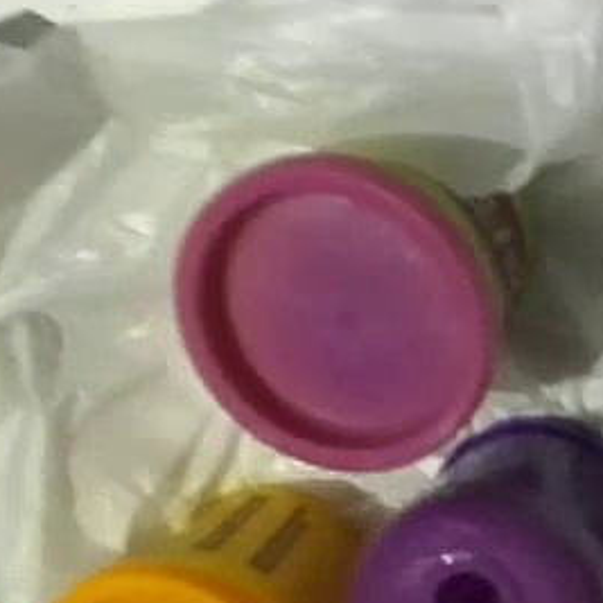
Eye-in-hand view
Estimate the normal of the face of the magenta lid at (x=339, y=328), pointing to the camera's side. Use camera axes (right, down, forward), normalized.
[-0.44, 0.32, -0.84]
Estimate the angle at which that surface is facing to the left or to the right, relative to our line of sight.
26 degrees left.
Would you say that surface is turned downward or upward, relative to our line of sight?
Down.
